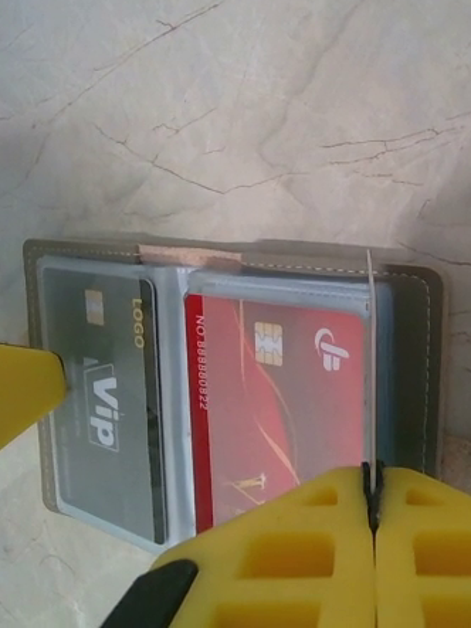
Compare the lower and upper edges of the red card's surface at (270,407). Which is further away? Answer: Lower
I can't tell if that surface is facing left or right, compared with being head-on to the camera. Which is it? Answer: Left
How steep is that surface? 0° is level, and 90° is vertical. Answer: 1°
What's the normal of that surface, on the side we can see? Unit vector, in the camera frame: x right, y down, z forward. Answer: (-0.66, 0.17, -0.74)
